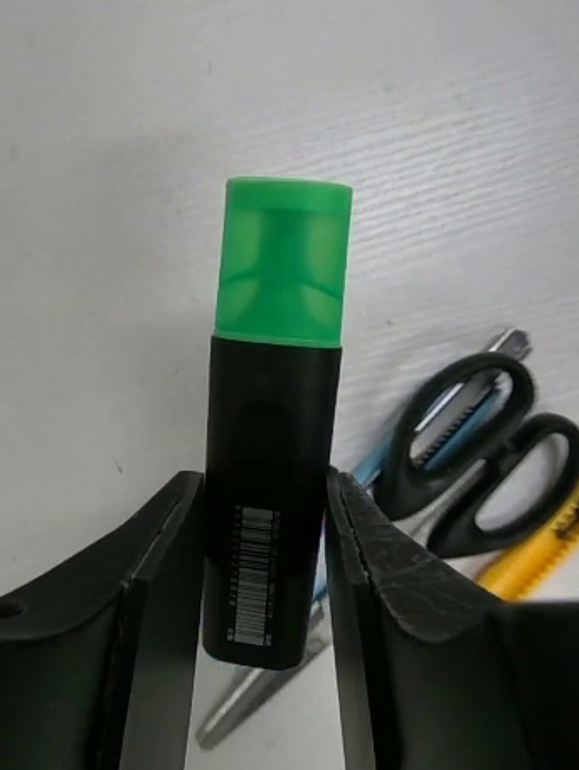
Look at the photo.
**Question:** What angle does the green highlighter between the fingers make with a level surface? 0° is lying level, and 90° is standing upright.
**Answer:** 8°

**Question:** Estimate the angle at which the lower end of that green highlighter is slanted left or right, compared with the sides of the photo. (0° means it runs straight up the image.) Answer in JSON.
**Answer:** {"direction": "left", "degrees": 4}

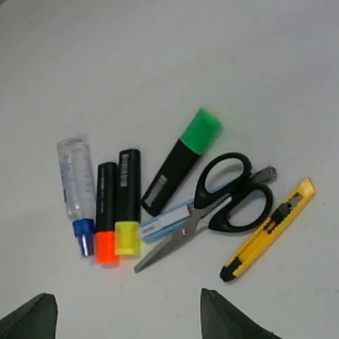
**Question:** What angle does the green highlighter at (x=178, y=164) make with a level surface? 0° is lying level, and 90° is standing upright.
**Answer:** 2°

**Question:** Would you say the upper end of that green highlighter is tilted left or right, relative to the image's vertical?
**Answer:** Right

